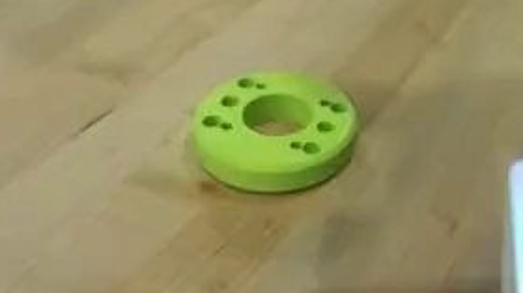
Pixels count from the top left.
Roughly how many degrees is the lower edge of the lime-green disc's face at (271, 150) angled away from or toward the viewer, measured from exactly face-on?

Toward by 47°

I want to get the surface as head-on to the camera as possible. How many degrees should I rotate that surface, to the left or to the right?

Turn it right by 2°

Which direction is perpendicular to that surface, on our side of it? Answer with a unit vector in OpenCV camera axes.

x=-0.03, y=-0.73, z=-0.68

